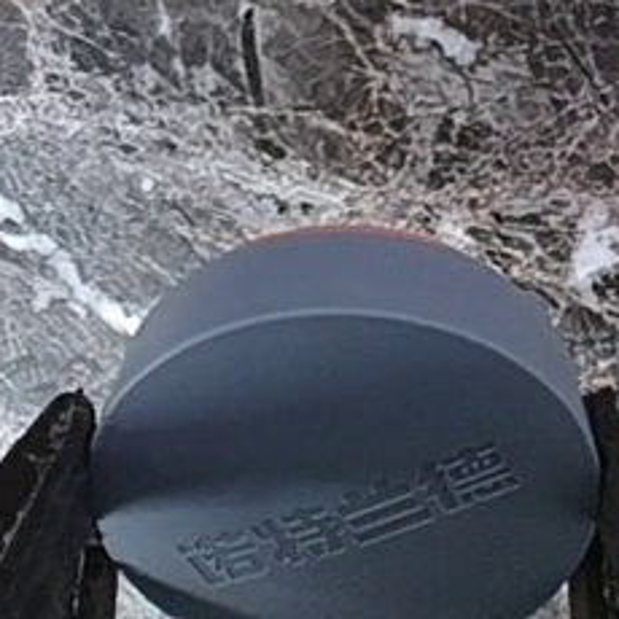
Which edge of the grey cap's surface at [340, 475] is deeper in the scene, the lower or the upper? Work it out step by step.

Normal (right, down, forward): (-0.06, 0.48, -0.88)
Result: The lower edge

